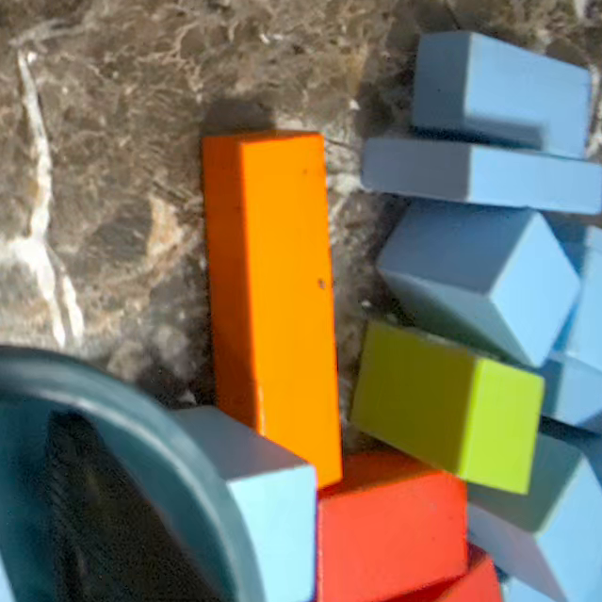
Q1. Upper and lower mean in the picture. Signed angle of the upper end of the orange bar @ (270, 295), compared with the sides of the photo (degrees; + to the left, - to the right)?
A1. 6

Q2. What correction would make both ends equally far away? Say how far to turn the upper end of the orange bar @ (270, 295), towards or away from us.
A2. Turn it away from us by 18°

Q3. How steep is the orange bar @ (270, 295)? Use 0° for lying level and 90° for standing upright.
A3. 1°

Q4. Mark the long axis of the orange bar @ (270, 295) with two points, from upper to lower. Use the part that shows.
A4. (255, 132) and (288, 480)

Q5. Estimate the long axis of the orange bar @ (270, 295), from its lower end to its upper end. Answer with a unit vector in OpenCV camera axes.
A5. (-0.01, -0.96, -0.30)

